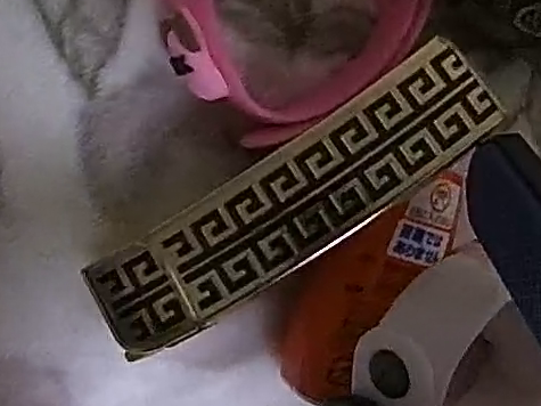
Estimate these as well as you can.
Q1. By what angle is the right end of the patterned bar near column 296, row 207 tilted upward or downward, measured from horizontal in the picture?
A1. up by 35°

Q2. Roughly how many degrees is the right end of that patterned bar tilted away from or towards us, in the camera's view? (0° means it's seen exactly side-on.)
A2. towards by 5°

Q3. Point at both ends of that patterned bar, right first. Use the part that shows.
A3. column 475, row 69 and column 106, row 327

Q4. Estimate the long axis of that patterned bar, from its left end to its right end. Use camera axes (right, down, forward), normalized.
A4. (0.82, -0.57, -0.10)

